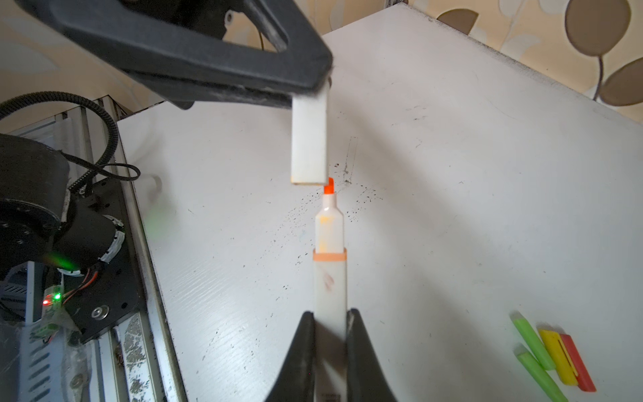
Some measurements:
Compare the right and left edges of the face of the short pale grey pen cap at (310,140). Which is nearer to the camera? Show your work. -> Normal (right, down, forward): (-0.09, -0.01, -1.00)
Result: the right edge
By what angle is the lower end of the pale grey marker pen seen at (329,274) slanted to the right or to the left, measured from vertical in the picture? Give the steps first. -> Ends: lower (330,401); upper (329,177)
Result: 0 degrees
